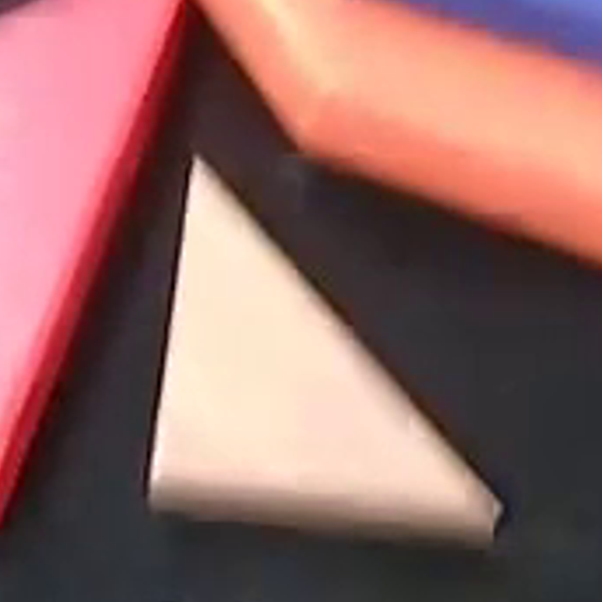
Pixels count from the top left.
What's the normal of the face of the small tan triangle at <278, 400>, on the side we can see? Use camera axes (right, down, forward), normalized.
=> x=0.05, y=-0.41, z=-0.91
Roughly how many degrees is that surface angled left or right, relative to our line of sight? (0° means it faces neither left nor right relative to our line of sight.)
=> right by 2°
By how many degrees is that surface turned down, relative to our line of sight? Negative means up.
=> -21
